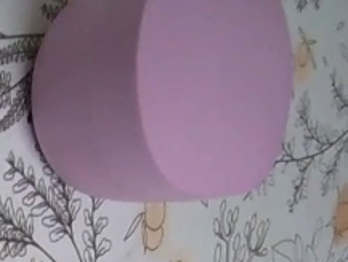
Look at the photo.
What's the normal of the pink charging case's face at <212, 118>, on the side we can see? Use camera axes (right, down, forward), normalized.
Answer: (0.88, -0.05, -0.47)
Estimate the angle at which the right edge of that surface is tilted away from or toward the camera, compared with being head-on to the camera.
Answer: Away by 64°
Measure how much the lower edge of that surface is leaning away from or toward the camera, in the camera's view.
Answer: Toward by 7°
